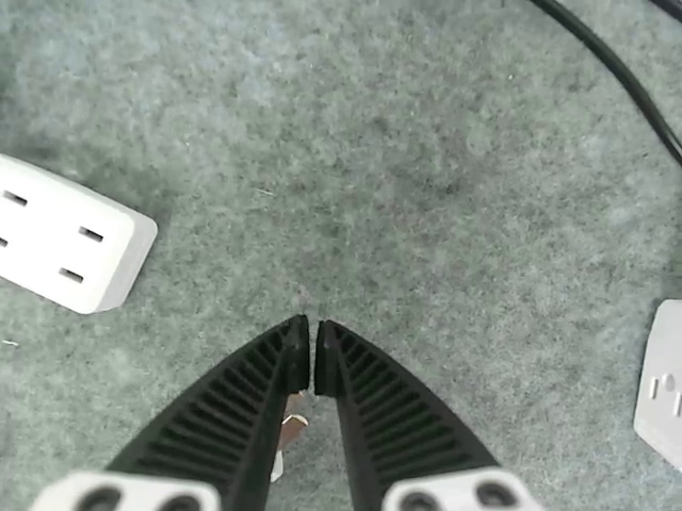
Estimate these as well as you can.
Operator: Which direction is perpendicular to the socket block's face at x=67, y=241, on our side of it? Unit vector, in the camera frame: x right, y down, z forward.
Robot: [0.07, -0.01, -1.00]
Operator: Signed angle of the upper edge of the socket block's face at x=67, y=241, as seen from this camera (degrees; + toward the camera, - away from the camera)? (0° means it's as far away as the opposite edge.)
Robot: -3
